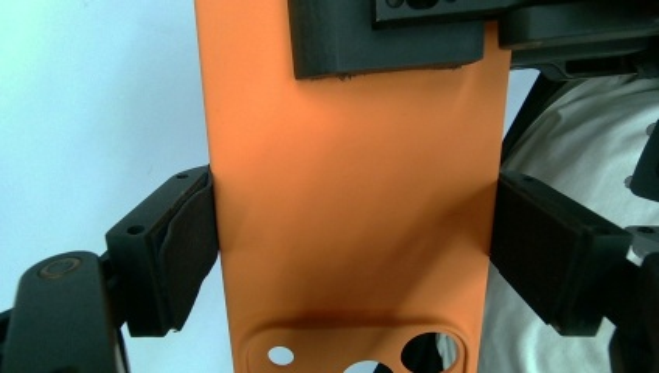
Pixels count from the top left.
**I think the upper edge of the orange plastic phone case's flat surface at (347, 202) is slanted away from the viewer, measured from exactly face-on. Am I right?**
No.

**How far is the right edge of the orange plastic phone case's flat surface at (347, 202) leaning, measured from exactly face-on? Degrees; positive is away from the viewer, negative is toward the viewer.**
4

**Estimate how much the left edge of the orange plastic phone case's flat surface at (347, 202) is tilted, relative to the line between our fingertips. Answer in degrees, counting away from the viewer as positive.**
-1

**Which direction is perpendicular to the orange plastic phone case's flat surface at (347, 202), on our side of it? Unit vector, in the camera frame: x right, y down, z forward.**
[0.01, 0.20, -0.98]

